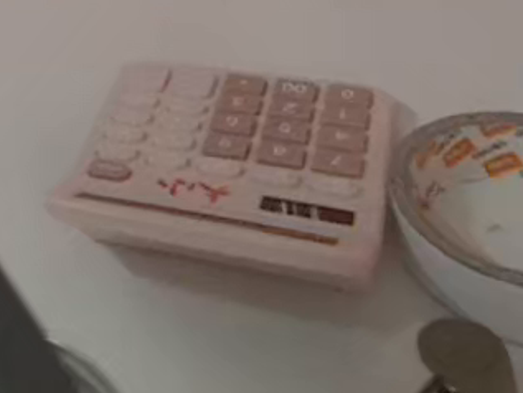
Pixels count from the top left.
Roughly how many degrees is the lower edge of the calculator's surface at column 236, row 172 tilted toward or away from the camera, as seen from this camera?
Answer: 56 degrees toward
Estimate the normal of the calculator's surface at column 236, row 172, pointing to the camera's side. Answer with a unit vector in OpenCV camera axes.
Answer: (-0.04, -0.82, -0.57)
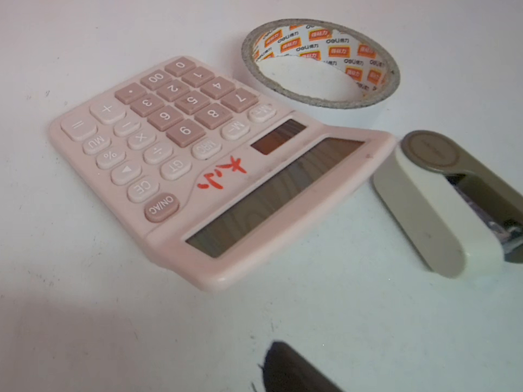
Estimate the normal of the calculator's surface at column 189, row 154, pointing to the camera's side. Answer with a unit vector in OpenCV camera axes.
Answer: (0.21, -0.65, -0.73)
